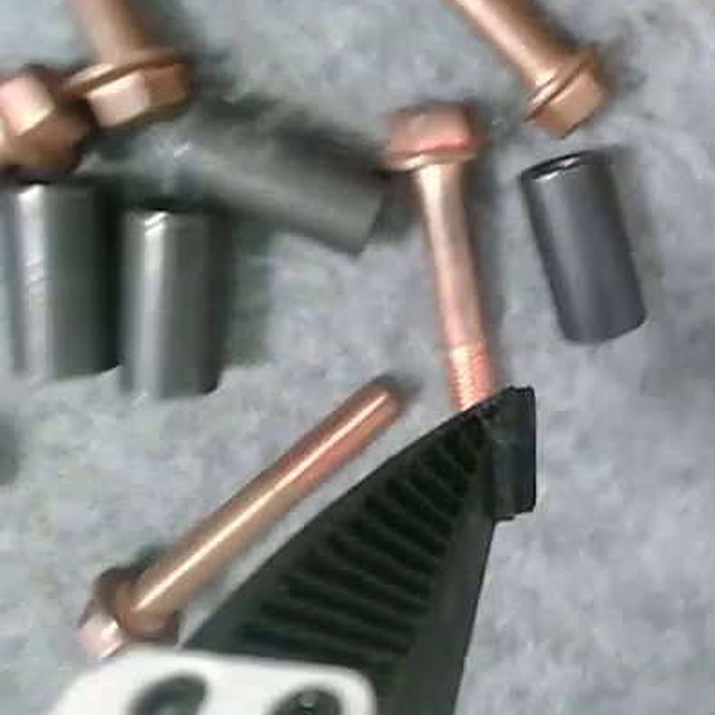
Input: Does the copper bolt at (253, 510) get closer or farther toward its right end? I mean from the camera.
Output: closer
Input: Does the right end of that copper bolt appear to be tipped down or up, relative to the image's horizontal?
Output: up
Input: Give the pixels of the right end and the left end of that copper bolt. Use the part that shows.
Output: (394, 393) and (86, 649)
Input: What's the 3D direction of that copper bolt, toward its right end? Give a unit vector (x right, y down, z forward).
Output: x=0.74, y=-0.63, z=-0.24
